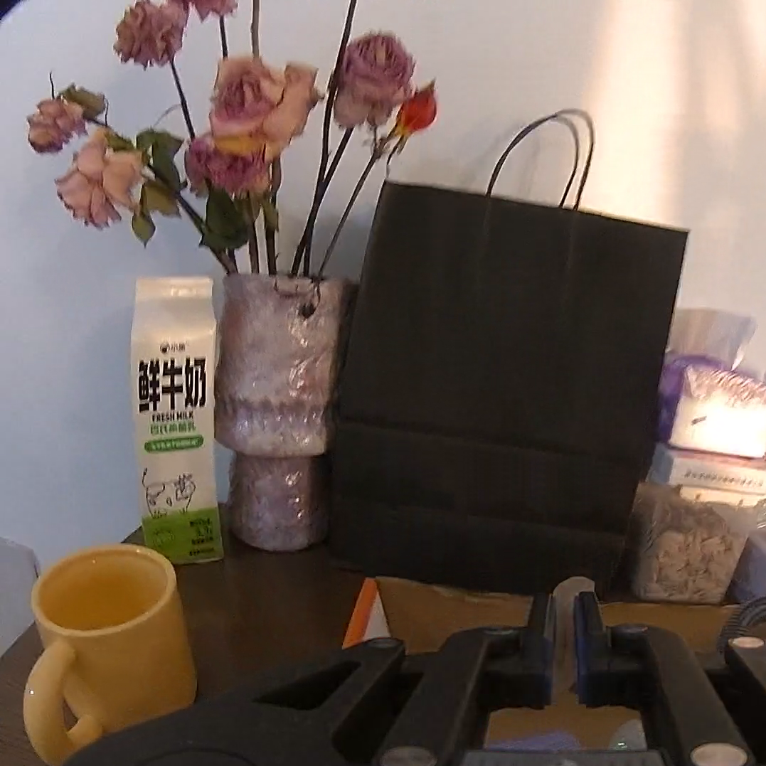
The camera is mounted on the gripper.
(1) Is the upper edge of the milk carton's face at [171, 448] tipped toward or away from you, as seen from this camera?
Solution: Toward.
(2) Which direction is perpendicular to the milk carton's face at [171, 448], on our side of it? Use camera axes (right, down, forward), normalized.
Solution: [0.44, 0.18, -0.88]
